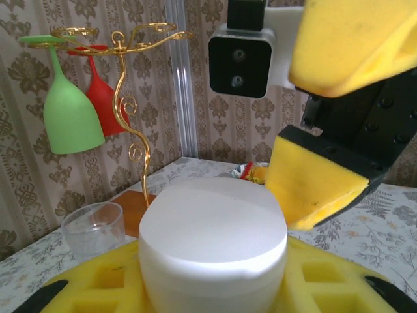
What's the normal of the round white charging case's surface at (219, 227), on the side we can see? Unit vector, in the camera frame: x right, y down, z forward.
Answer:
x=0.03, y=-0.94, z=-0.33
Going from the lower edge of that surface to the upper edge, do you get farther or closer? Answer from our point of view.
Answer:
farther
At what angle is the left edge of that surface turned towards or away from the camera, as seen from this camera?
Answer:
towards by 5 degrees
